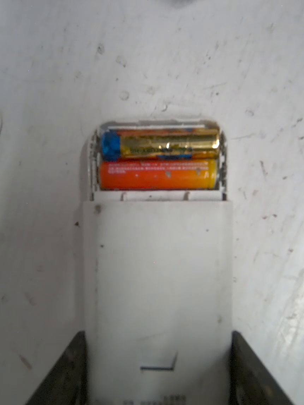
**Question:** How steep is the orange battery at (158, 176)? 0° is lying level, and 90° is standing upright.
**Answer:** 4 degrees

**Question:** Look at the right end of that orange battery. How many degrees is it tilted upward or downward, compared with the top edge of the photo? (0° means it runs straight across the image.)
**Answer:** 0 degrees

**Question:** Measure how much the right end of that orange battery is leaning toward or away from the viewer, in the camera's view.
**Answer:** 6 degrees toward

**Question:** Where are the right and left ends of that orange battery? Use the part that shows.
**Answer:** (217, 175) and (99, 176)

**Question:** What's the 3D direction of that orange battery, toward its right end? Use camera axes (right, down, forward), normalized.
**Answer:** (0.99, 0.01, -0.12)

